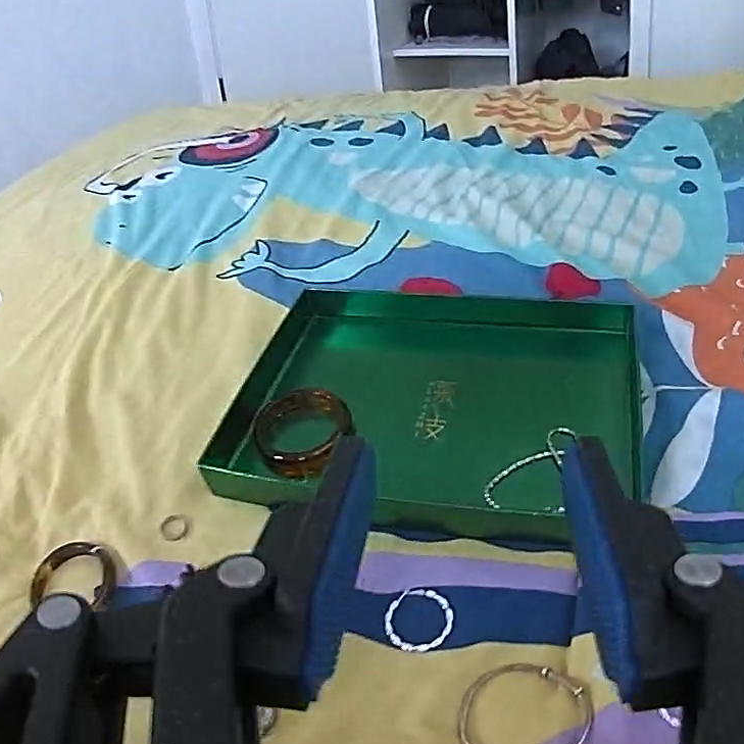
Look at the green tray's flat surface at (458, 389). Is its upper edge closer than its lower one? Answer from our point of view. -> No.
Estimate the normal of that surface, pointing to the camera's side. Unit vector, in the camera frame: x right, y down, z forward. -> (-0.16, -0.73, -0.66)
